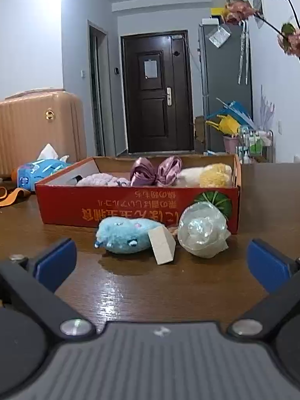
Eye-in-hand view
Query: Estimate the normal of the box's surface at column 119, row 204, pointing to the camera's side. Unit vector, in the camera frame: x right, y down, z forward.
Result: x=-0.26, y=0.39, z=-0.88
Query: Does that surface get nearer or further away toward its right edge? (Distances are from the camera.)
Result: nearer
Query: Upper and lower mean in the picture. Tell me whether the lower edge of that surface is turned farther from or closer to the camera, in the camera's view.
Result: farther
